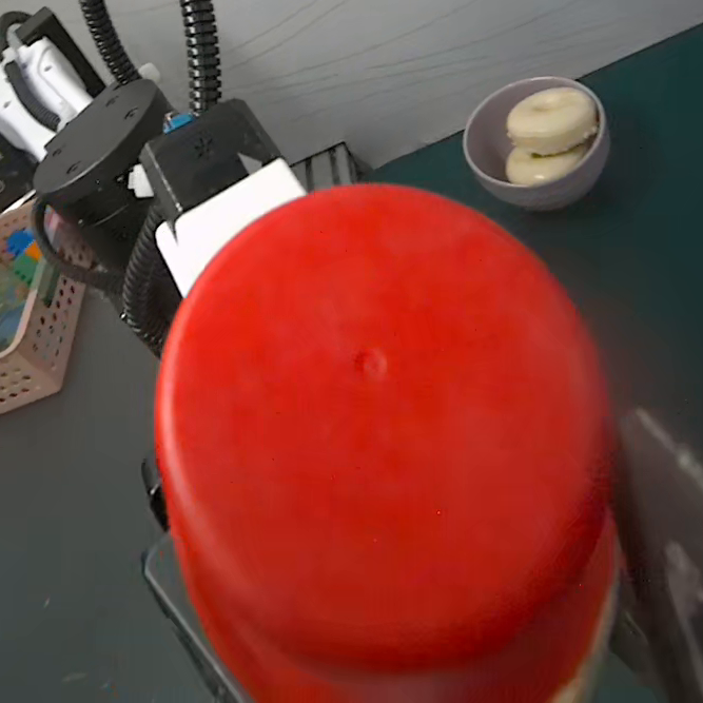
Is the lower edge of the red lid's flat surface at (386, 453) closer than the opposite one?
yep
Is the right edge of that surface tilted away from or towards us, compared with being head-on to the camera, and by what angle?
1 degree towards us
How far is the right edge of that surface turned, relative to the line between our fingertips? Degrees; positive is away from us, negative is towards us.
-10
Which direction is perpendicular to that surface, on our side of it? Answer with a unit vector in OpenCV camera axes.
(-0.06, -0.35, -0.93)
